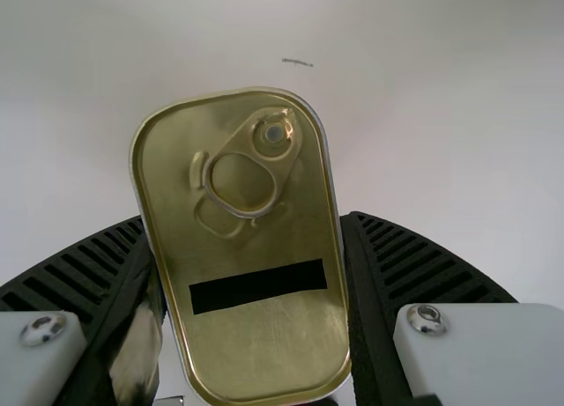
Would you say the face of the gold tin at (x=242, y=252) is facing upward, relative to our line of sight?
no

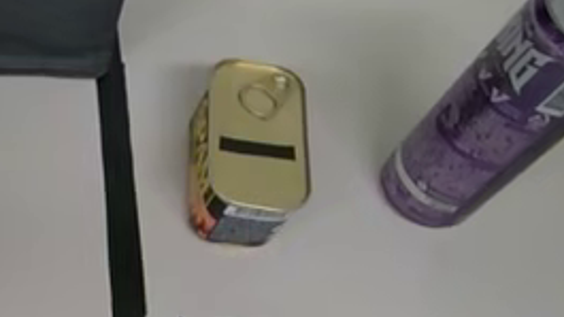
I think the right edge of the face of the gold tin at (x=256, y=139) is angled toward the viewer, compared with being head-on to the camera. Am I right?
no

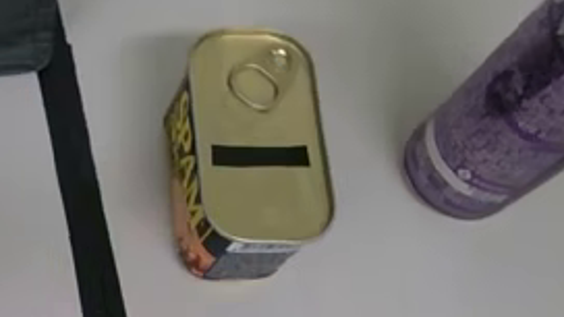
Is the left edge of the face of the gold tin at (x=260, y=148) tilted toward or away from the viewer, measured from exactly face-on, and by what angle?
toward the viewer by 21 deg

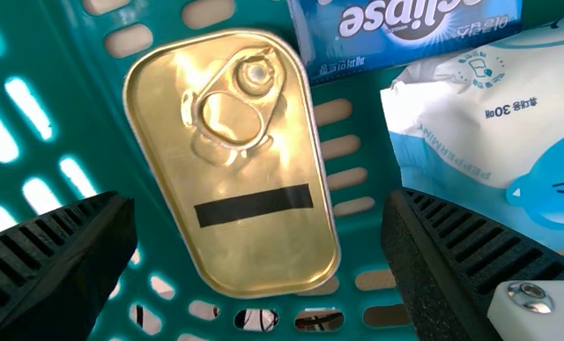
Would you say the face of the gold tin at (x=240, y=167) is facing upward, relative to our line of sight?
no

